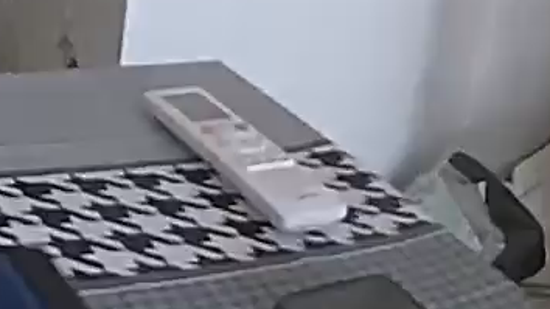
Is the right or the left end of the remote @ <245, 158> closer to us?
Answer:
the right end
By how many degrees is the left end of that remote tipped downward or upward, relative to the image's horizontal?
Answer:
39° upward
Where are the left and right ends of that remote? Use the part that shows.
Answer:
<152, 86> and <334, 232>
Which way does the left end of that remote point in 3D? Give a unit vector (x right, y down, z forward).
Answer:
[-0.57, -0.41, 0.71]
